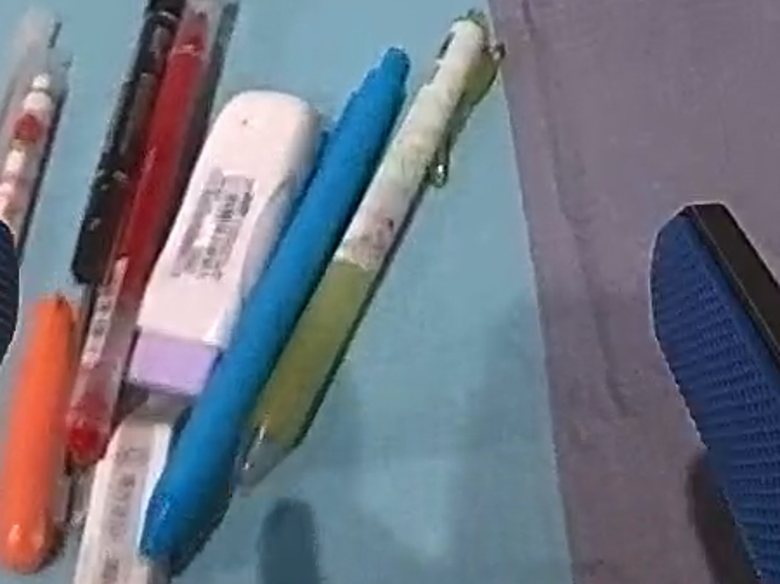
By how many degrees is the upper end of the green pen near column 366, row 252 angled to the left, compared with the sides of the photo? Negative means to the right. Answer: -27
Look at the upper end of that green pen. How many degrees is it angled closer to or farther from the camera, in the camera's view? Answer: 25° farther from the camera.
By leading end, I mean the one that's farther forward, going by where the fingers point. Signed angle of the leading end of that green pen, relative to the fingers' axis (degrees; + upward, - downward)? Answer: 33
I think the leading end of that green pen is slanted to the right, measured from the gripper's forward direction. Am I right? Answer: Yes.
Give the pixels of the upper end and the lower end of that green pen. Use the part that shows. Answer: column 483, row 16 and column 242, row 484
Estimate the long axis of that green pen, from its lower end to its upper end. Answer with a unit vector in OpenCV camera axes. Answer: x=0.40, y=-0.83, z=0.38
